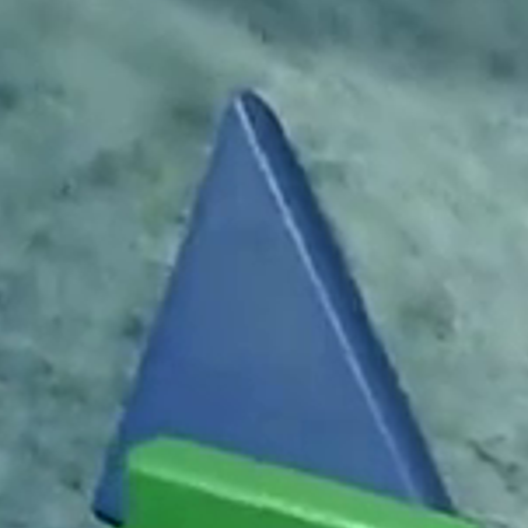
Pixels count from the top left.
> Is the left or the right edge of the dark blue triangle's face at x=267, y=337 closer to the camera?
right
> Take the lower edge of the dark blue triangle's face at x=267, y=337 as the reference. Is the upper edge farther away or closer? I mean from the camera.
farther away
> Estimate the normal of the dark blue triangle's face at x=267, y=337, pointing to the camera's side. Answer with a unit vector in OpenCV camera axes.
x=-0.38, y=-0.22, z=-0.90
